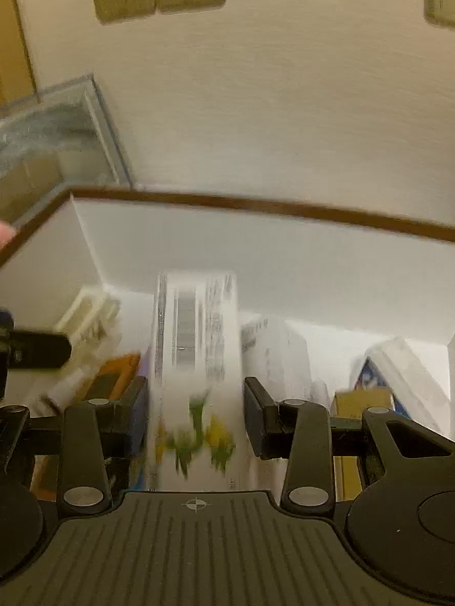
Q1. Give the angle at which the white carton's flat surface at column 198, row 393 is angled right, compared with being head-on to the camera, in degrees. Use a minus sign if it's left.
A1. 0

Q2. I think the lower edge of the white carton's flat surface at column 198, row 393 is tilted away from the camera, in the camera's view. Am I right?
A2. Nope

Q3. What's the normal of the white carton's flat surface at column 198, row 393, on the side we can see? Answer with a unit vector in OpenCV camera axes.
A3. [0.06, -0.55, -0.83]

